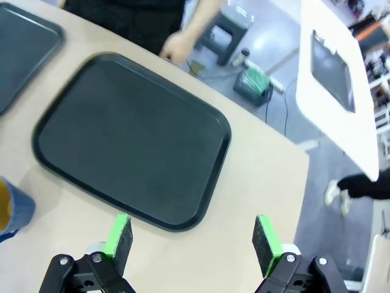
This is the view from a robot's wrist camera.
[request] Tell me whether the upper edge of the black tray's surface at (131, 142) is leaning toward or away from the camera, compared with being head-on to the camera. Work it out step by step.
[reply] Normal (right, down, forward): [0.37, -0.29, -0.88]
Result: Away.
